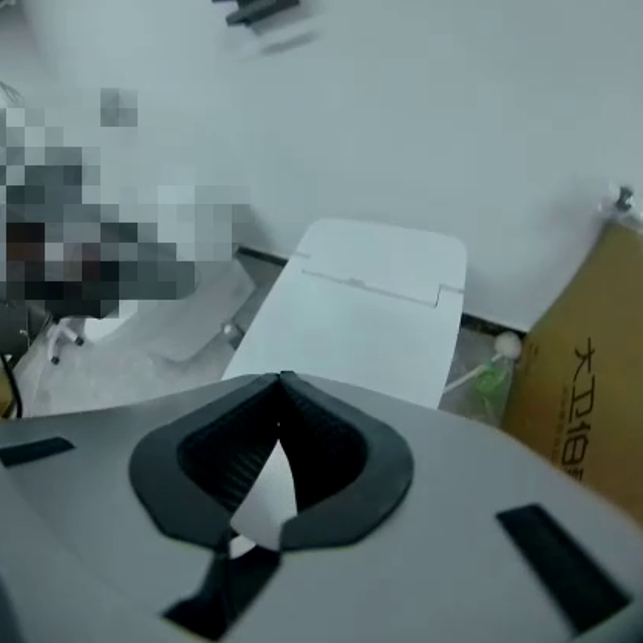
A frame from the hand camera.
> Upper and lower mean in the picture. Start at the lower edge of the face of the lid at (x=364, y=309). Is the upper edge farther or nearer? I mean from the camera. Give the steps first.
Normal (right, down, forward): (-0.18, -0.42, -0.89)
Result: farther
